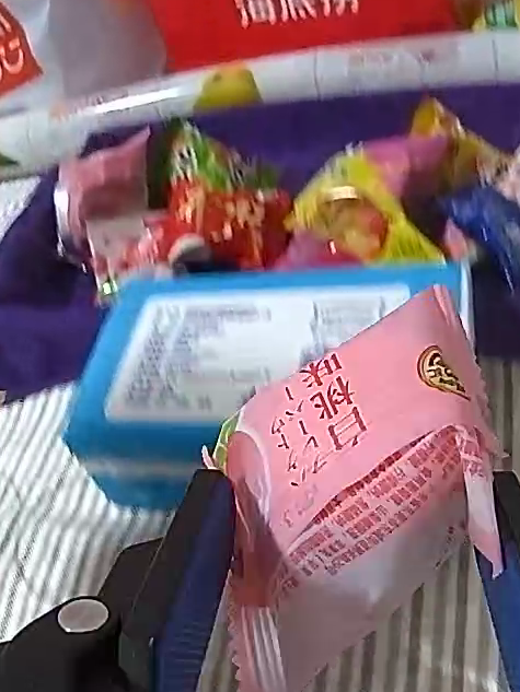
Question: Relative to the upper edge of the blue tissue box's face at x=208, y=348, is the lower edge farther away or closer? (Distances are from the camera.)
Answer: Closer.

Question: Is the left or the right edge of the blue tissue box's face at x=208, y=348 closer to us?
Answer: Right.

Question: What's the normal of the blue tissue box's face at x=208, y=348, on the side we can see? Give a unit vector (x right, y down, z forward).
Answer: [-0.28, -0.64, -0.71]

